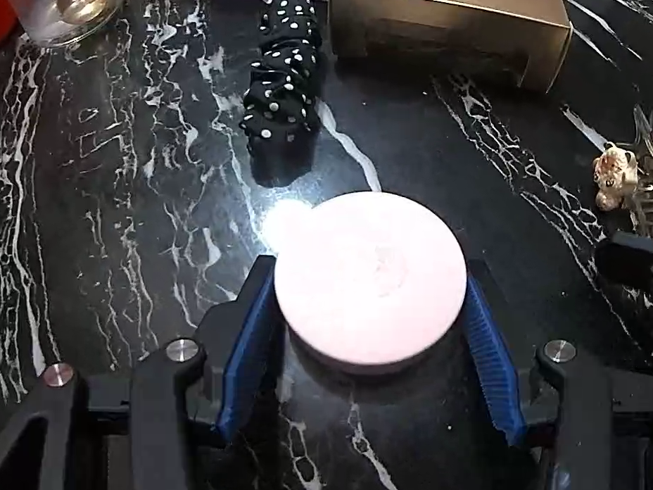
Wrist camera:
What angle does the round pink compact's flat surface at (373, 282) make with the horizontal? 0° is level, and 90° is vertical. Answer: 4 deg
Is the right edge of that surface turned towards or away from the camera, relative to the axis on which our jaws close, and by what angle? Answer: away by 2 deg
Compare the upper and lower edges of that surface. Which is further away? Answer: upper
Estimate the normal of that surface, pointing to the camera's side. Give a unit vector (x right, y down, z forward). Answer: x=-0.03, y=-0.41, z=-0.91
